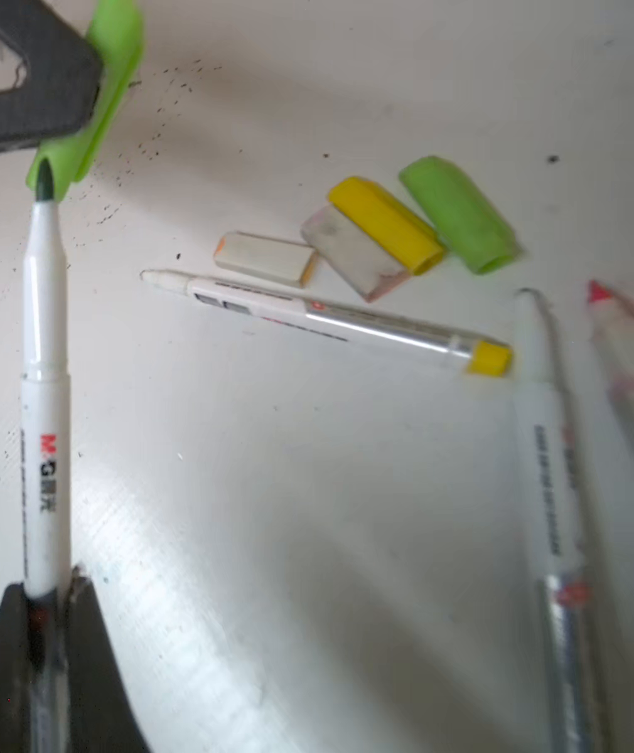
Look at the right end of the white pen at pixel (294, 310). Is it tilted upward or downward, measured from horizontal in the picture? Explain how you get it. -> Ends: right (509, 362); left (140, 274)
Result: Downward
